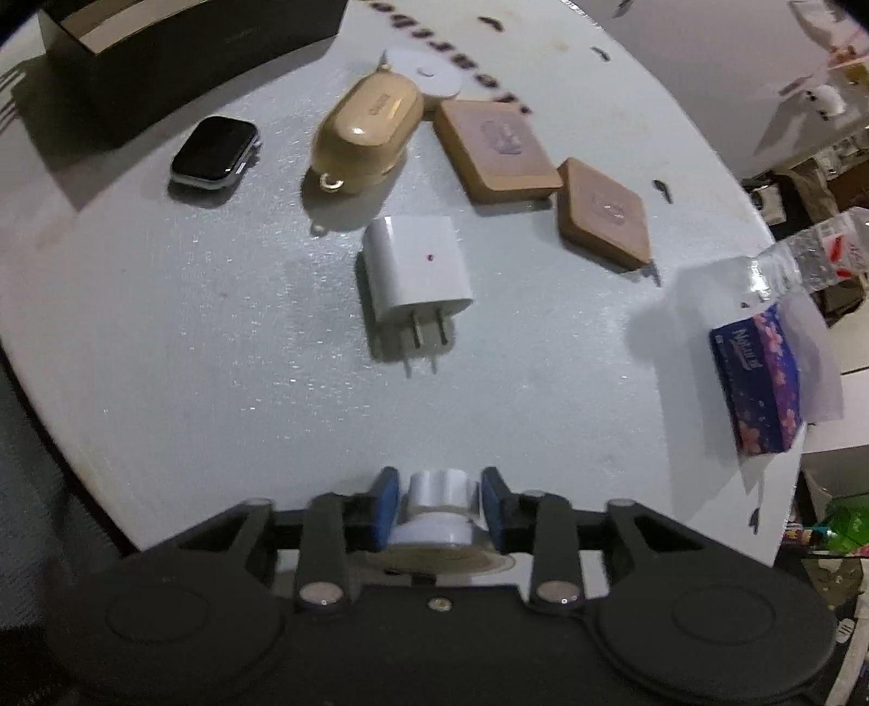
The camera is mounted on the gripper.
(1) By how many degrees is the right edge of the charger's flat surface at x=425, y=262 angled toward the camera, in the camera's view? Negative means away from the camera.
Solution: -22
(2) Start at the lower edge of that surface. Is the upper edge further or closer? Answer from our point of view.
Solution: further
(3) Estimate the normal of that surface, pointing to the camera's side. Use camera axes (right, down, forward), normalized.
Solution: [0.36, -0.25, -0.90]
